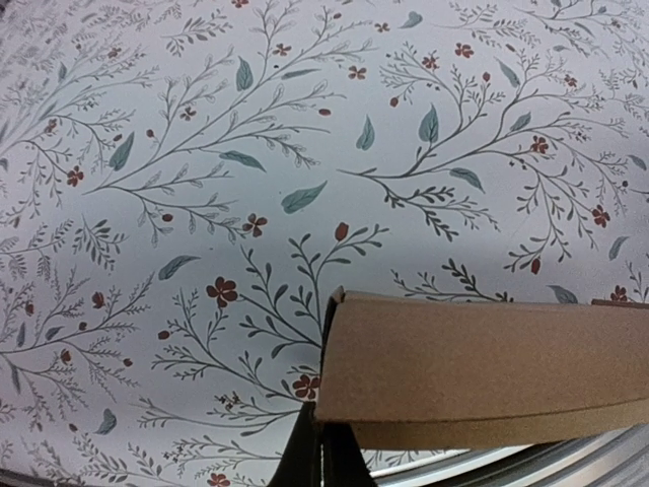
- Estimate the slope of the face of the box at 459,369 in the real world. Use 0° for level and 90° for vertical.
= 53 deg.
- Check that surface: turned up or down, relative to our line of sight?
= Up.
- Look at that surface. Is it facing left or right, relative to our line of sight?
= Right.
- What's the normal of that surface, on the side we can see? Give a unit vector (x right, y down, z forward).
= (0.10, -0.88, -0.46)
